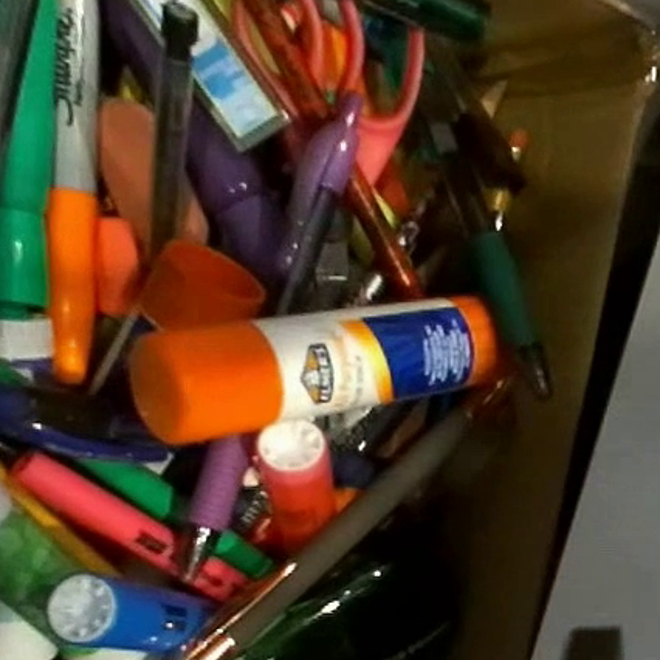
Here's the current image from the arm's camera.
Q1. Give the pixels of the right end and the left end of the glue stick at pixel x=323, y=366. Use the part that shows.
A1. x=495, y=337 and x=134, y=399

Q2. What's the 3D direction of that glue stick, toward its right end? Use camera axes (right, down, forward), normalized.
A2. [0.85, -0.15, 0.50]

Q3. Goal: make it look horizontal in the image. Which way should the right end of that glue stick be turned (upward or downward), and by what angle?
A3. Turn it 10° downward

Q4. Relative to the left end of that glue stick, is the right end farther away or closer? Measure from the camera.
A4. Farther away

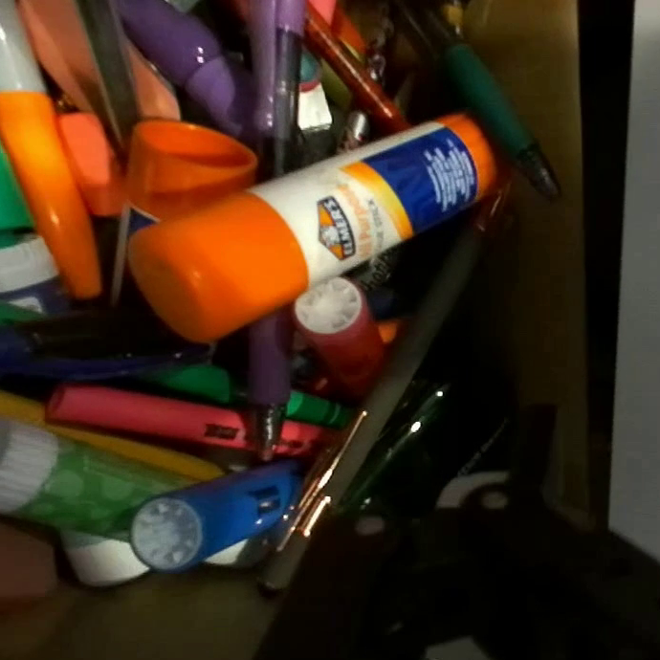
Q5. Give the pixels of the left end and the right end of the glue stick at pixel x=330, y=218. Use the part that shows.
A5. x=150, y=304 and x=488, y=141

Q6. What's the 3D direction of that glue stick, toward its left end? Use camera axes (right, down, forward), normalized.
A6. [-0.76, 0.50, -0.41]

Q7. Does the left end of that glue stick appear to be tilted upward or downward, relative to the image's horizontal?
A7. Downward

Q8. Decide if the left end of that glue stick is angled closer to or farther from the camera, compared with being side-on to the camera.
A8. Closer to the camera

